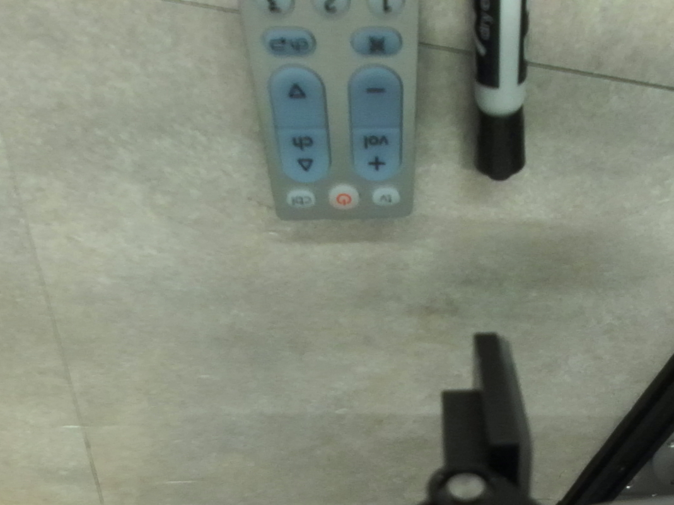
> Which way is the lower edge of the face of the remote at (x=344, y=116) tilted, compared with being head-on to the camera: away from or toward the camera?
away
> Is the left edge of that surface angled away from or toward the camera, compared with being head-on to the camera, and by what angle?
0 deg
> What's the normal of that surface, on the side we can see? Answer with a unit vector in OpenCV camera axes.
[0.00, 0.72, -0.69]
